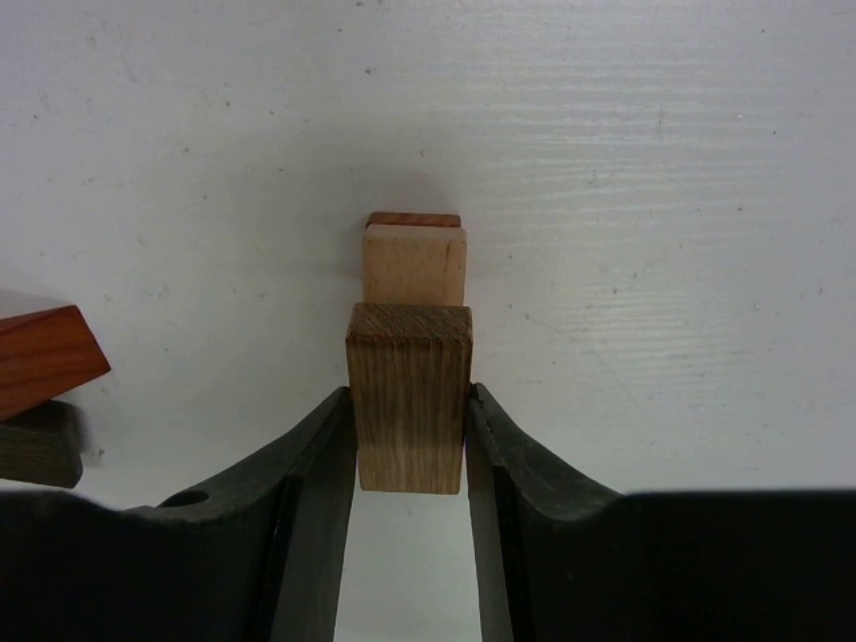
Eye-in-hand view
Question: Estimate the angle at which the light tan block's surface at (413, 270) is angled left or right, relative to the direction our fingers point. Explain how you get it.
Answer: Normal (right, down, forward): x=-0.02, y=0.26, z=-0.97
Fingers: x=0.00, y=-0.76, z=0.65
Result: 1 degree left

